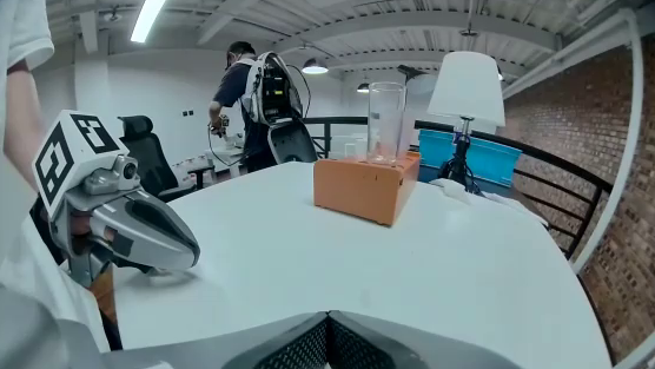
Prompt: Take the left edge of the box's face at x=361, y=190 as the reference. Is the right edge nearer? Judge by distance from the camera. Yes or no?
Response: yes

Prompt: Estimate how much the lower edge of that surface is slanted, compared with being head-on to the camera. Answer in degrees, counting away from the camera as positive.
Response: 16

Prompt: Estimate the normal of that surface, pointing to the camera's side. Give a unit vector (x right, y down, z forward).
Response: x=-0.56, y=0.23, z=-0.80

